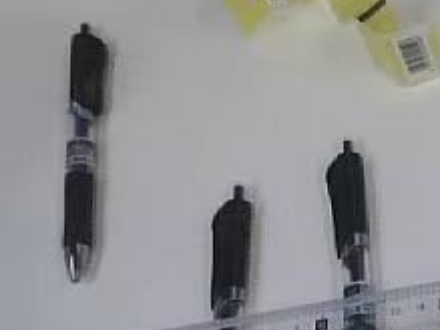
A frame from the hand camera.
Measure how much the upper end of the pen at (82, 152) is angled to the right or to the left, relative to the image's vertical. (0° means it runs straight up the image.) right by 4 degrees
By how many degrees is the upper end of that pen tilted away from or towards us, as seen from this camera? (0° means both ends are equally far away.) away by 37 degrees
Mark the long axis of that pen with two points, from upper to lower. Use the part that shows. (91, 25) and (74, 280)
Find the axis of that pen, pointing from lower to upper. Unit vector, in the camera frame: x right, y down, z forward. (-0.02, -0.81, 0.58)
